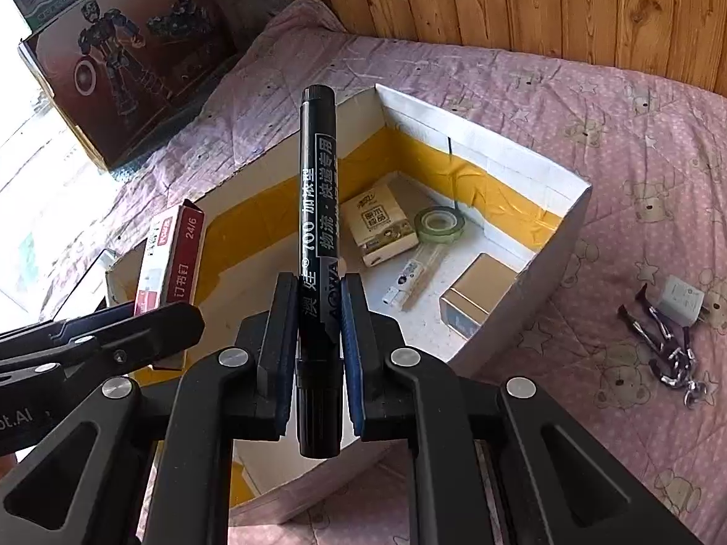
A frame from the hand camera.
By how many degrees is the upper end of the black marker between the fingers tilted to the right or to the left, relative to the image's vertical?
0°

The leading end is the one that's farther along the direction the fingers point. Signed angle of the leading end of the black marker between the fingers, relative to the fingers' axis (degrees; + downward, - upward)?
-51

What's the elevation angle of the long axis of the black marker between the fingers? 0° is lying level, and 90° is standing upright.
21°

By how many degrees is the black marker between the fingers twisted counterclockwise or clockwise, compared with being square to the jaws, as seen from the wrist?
0°

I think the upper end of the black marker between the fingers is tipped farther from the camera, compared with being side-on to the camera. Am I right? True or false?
true

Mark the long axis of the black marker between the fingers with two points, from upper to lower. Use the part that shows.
(x=318, y=84) and (x=319, y=458)

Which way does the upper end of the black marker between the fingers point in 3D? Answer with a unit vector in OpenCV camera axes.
x=-0.04, y=-0.98, z=0.18

